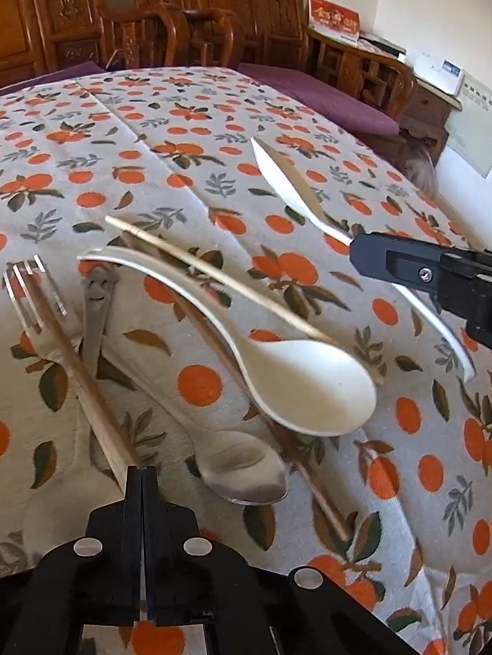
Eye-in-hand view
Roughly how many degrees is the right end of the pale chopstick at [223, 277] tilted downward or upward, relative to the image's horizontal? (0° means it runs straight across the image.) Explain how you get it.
Ends: right [335, 348]; left [104, 217]
Result: downward by 30°
